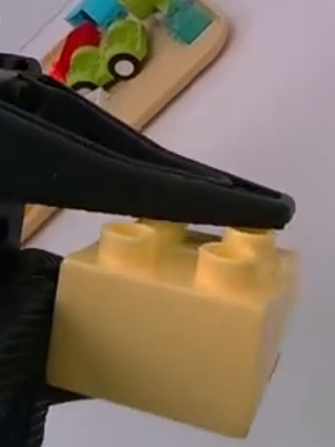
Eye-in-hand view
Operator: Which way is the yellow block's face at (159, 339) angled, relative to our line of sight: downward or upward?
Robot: Down.
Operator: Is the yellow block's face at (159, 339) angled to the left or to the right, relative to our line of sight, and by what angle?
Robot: 13° left.
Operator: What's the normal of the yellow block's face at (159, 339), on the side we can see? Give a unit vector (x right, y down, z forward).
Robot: [-0.19, 0.20, -0.96]
